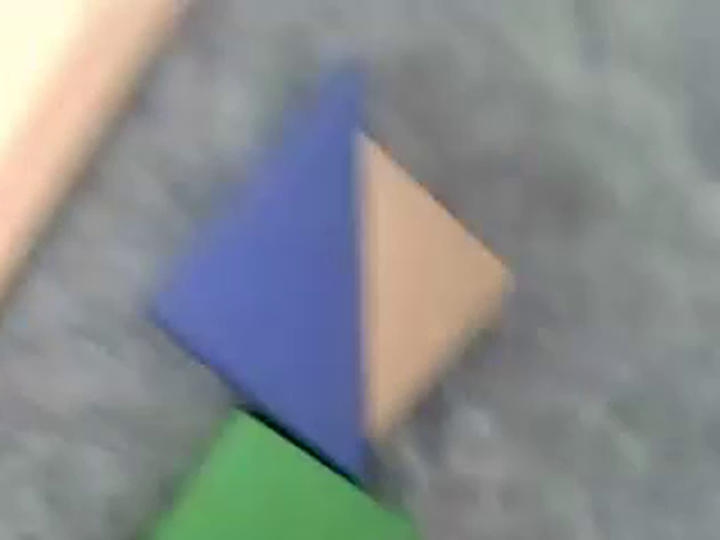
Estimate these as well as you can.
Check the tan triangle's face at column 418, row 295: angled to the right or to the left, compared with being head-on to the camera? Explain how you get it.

Normal (right, down, forward): x=0.48, y=-0.07, z=-0.87
Result: To the right

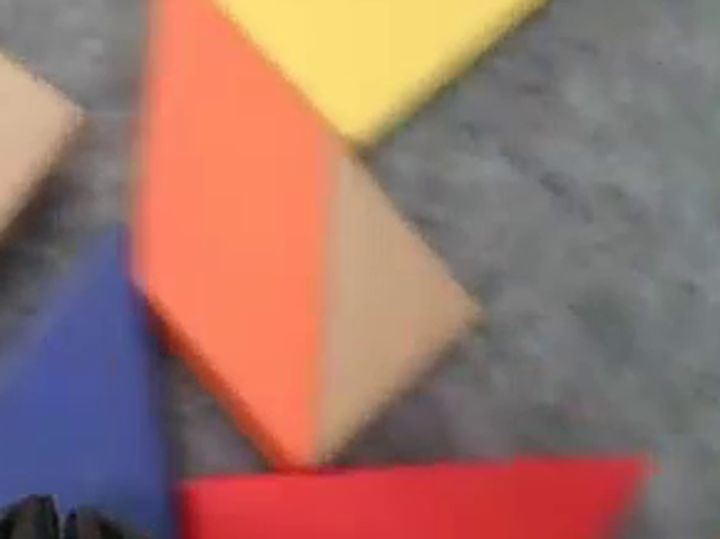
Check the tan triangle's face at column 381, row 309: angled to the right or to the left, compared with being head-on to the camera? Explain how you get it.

Normal (right, down, forward): x=0.41, y=-0.27, z=-0.87
Result: To the right

